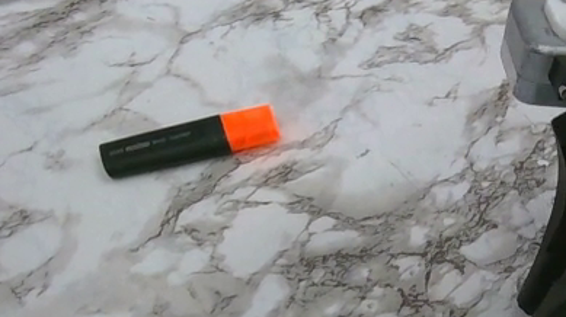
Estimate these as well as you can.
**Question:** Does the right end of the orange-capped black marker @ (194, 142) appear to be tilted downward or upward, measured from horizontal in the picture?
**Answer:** up

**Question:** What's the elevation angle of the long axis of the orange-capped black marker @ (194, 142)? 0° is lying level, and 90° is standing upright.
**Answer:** 3 degrees

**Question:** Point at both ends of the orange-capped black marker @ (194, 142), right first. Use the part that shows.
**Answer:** (276, 123) and (103, 164)

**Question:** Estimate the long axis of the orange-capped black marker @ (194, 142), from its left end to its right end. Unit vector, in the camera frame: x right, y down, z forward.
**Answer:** x=0.96, y=-0.28, z=0.04

